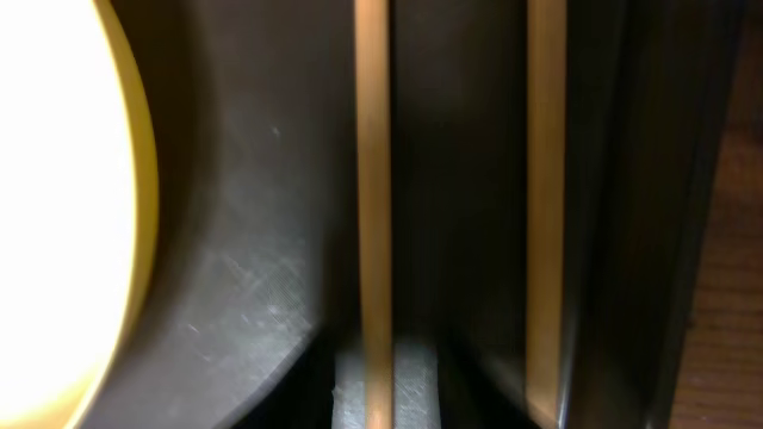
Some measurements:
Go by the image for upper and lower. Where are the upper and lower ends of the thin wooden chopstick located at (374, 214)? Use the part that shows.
(370, 0) and (379, 428)

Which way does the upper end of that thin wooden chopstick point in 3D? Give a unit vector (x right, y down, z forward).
[-0.02, -0.99, -0.15]

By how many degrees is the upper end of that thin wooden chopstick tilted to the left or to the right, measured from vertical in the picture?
left by 1 deg

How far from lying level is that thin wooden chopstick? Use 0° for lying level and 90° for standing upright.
0 deg

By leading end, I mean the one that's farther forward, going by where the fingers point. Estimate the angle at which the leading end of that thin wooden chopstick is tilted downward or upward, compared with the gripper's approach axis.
up by 74 deg

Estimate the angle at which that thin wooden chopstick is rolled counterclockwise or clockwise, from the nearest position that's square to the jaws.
CCW by 2 deg

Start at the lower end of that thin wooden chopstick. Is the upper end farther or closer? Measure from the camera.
closer

